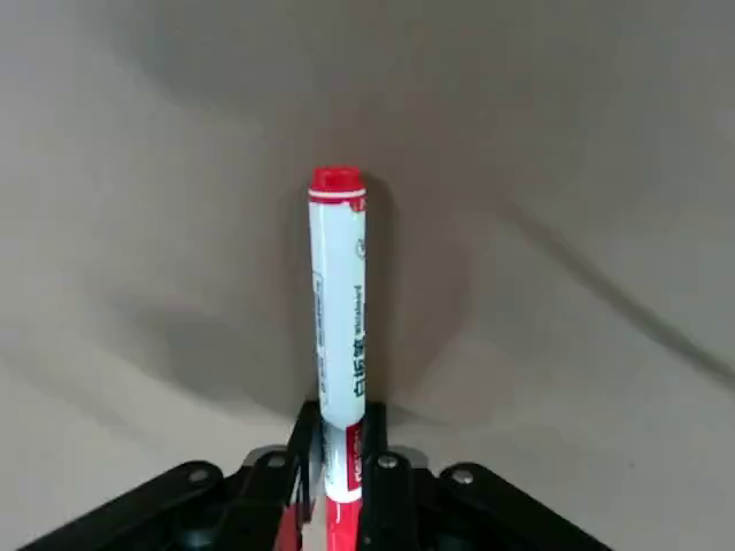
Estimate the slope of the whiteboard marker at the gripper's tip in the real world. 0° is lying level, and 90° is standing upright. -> 1 deg.
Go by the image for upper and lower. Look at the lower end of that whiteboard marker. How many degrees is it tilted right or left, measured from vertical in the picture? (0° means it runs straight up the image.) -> Right by 1 deg.
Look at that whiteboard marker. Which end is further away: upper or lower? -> Lower.
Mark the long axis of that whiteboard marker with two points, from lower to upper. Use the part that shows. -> (341, 428) and (336, 168)
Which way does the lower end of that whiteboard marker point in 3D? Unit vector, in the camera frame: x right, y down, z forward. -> x=-0.01, y=0.94, z=0.35
